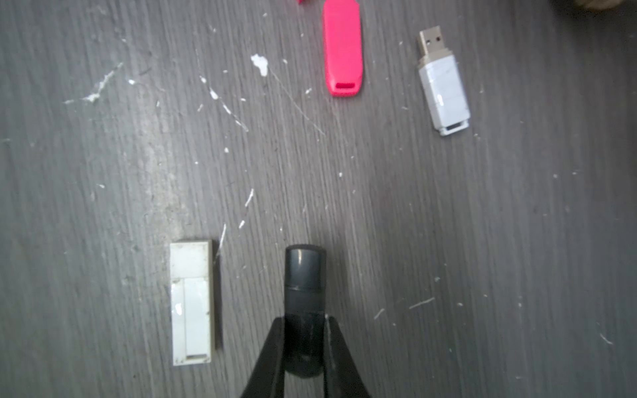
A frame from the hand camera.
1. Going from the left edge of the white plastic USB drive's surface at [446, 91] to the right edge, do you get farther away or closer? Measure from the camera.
farther away
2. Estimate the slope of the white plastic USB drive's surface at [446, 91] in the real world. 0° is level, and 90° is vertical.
5 degrees
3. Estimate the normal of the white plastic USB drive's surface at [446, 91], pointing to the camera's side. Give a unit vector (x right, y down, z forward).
[0.13, 0.08, -0.99]
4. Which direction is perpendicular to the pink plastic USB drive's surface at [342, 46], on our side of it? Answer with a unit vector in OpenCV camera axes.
[0.19, 0.05, -0.98]
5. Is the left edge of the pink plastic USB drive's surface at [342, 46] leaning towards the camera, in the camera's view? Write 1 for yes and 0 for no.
1
